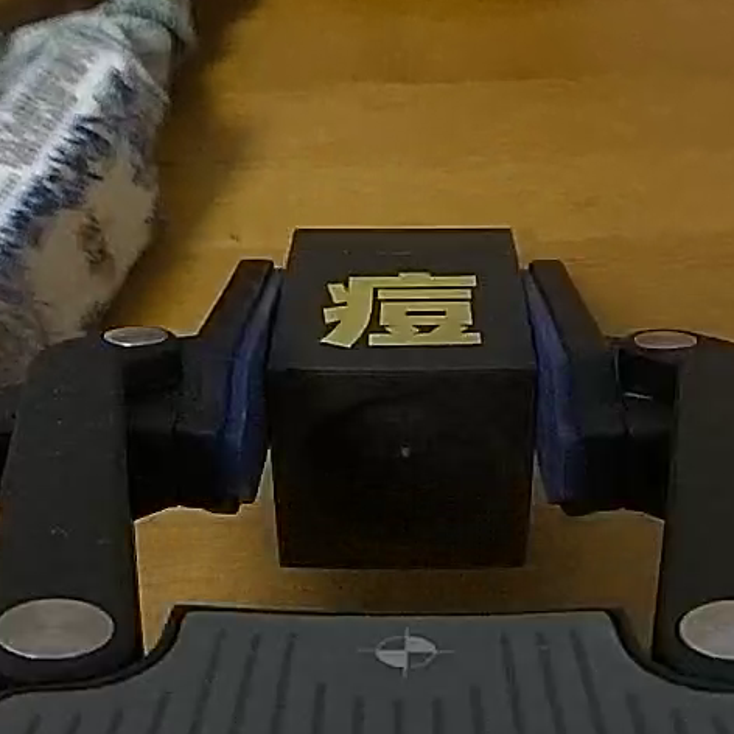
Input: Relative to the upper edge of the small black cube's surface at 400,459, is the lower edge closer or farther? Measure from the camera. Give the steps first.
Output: Normal (right, down, forward): x=-0.04, y=0.59, z=-0.81
Result: Farther
